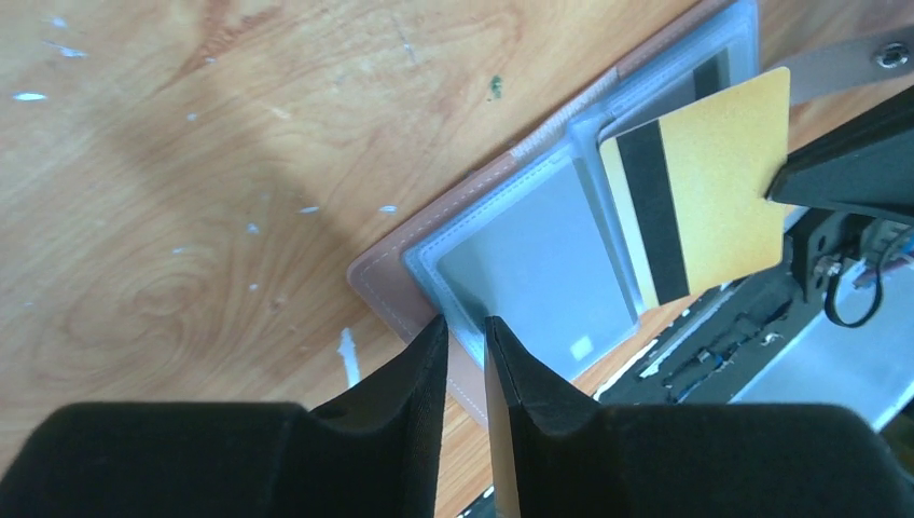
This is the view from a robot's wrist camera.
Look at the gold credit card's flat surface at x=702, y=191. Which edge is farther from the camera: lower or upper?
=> The lower edge.
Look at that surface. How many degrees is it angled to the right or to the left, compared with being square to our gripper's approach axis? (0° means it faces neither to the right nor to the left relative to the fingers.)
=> To the right by 3°.
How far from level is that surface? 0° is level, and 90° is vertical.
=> 27°.
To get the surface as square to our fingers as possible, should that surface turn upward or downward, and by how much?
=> Turn it downward by 11°.
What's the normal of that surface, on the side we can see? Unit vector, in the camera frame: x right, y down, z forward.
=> [0.02, 0.62, -0.79]
